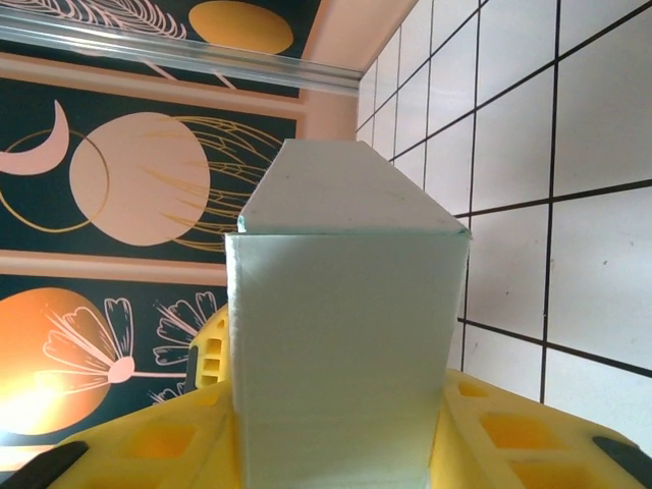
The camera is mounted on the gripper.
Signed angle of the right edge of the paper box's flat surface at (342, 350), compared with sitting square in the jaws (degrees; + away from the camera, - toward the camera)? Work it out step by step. Normal (right, down, forward): (0.07, 0.34, -0.94)
Line between the fingertips: (1.00, -0.02, -0.01)
Result: 4
